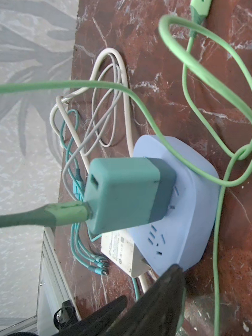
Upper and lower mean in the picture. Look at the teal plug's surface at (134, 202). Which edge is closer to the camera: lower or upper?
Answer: the upper edge
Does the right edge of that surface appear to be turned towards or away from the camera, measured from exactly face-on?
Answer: away from the camera
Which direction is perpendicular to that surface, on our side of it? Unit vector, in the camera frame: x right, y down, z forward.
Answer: [0.35, 0.45, -0.82]
